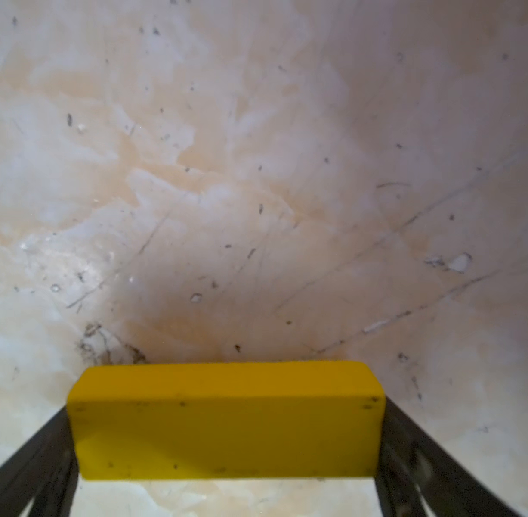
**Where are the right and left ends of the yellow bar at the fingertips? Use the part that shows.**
(391, 424) and (62, 422)

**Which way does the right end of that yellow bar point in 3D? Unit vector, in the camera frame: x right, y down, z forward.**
[0.99, -0.01, 0.14]

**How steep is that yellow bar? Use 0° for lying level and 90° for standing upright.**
3°

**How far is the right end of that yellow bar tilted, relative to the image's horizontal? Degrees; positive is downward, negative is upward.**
0

